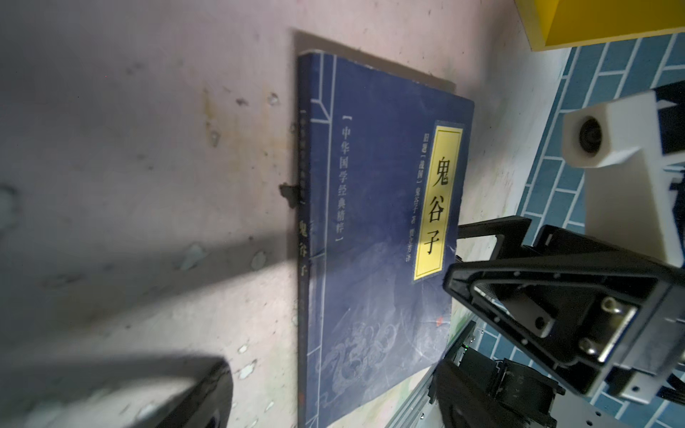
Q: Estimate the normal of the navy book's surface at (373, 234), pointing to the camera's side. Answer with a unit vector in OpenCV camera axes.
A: [0.63, 0.24, -0.74]
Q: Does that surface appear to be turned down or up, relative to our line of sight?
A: Down
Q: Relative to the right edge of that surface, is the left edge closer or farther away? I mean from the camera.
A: Closer
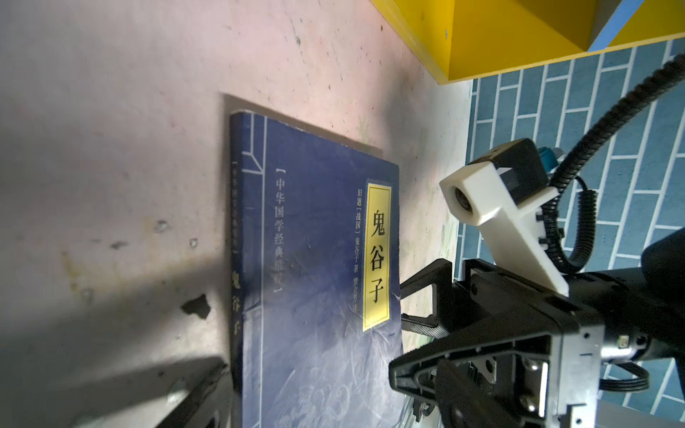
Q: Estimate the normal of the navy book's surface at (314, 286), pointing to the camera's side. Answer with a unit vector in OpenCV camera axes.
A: [0.79, 0.02, -0.61]
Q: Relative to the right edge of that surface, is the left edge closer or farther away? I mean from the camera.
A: Closer
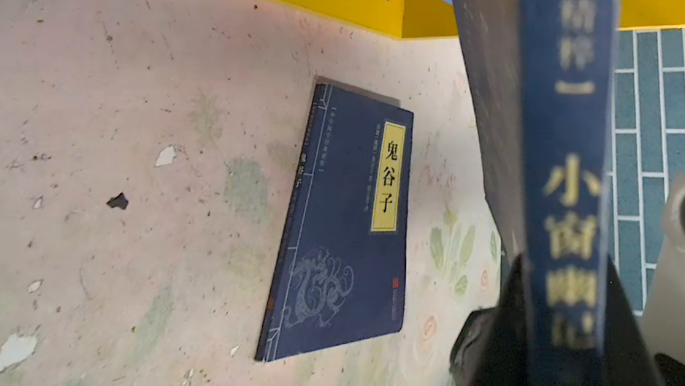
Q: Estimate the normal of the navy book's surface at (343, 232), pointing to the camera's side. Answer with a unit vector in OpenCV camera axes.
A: [0.76, 0.11, -0.64]
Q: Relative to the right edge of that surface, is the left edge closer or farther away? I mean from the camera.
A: Closer
